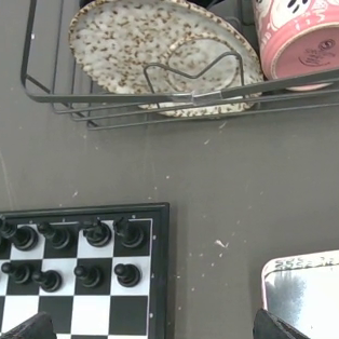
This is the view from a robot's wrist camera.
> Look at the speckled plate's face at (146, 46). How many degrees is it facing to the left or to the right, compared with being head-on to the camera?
3 deg to the left
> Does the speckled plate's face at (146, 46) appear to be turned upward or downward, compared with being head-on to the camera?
Downward
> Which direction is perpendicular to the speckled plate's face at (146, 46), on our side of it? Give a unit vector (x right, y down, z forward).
[-0.01, 0.79, -0.62]
